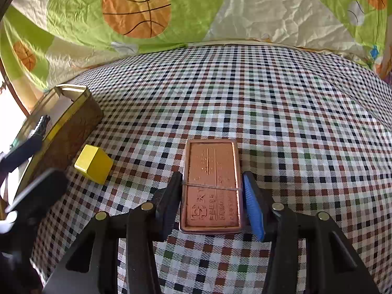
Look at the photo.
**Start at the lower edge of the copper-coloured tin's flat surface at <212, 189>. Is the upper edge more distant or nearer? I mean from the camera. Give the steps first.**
Normal (right, down, forward): x=-0.10, y=-0.53, z=-0.84
Result: more distant

